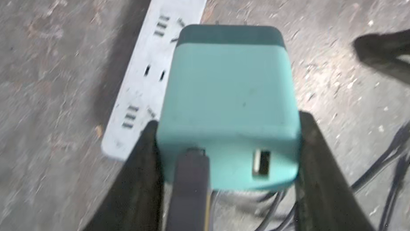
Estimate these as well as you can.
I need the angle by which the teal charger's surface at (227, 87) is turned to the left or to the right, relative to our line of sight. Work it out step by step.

Normal (right, down, forward): x=-0.06, y=-0.60, z=-0.79
Result: To the left by 1°

